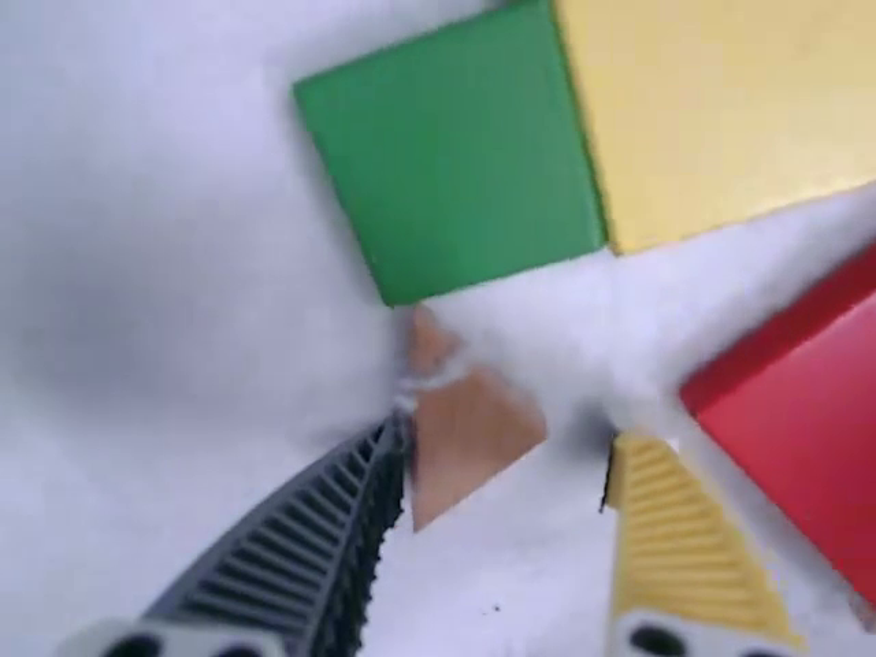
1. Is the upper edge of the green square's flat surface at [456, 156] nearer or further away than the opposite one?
Nearer
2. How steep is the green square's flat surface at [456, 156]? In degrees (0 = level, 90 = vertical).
1°
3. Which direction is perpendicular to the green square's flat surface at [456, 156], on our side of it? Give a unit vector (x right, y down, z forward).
x=-0.02, y=0.48, z=-0.88
